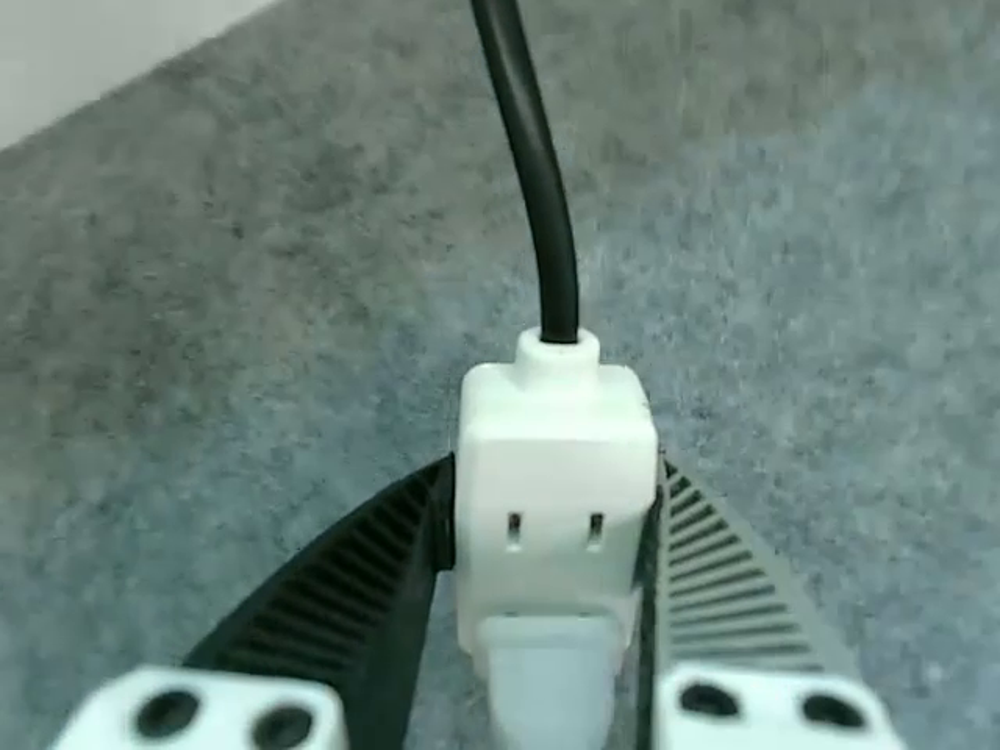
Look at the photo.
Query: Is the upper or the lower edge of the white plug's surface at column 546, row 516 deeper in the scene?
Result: lower
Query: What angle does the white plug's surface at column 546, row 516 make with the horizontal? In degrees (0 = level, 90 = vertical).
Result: 37 degrees
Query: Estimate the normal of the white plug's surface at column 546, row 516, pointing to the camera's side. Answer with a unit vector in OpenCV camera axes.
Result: [-0.02, 0.33, -0.94]
